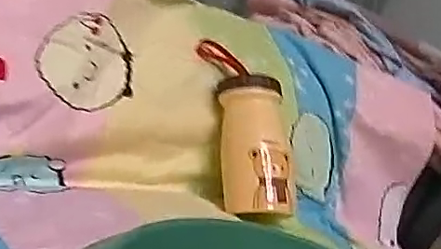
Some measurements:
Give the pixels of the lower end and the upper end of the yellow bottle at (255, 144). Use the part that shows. (261, 215) and (248, 74)
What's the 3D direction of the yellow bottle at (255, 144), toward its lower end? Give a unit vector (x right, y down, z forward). x=0.04, y=0.92, z=-0.39
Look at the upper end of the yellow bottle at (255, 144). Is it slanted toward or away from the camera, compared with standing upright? away from the camera
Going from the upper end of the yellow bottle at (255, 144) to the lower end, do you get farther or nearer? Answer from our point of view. nearer
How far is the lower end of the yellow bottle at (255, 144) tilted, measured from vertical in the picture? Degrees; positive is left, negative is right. -5
